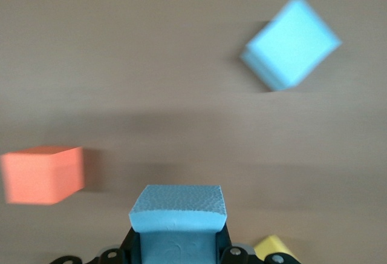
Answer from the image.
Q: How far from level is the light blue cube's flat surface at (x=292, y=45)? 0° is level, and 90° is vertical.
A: 2°.
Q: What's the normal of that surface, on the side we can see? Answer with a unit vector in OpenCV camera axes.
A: [-0.09, 0.13, -0.99]
